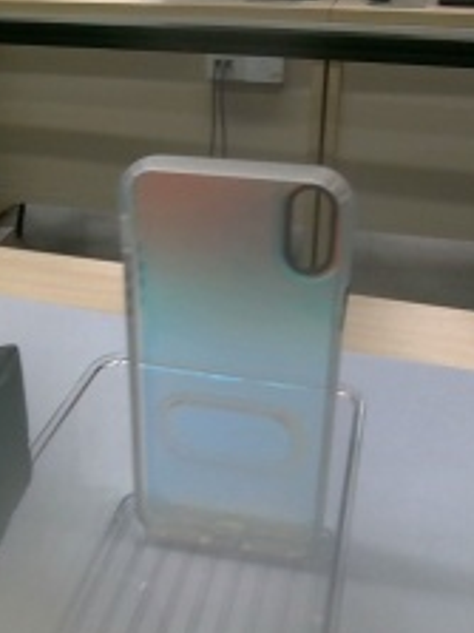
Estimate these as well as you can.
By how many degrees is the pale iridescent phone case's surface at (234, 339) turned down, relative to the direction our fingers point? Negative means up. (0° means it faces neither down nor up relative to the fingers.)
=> 12
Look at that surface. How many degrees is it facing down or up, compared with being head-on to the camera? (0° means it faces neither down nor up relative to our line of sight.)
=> 31 deg down
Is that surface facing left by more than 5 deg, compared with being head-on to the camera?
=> yes
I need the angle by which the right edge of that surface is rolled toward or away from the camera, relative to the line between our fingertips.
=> 11 deg toward
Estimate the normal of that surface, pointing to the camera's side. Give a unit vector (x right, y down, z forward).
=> [-0.21, 0.47, -0.86]
